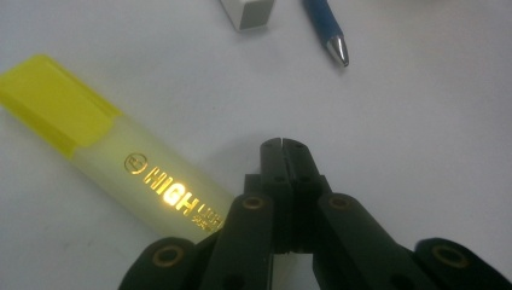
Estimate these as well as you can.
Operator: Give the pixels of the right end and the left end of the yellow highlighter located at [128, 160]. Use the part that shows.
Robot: [217, 231] and [11, 67]
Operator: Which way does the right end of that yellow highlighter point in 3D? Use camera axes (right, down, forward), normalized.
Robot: (0.80, 0.59, -0.09)
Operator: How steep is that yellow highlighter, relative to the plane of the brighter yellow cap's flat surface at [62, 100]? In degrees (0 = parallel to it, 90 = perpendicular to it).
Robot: 1 degree.
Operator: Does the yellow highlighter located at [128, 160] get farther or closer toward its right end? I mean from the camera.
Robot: Closer.
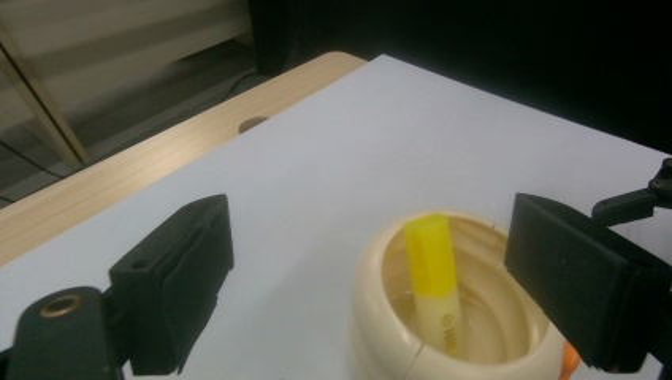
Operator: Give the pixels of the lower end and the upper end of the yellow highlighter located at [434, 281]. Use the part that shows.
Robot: [442, 355] and [426, 214]
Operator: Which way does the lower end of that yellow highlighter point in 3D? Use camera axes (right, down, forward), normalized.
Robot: (0.16, 0.97, 0.17)
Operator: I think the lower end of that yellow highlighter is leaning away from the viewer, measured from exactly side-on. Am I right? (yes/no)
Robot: Yes.
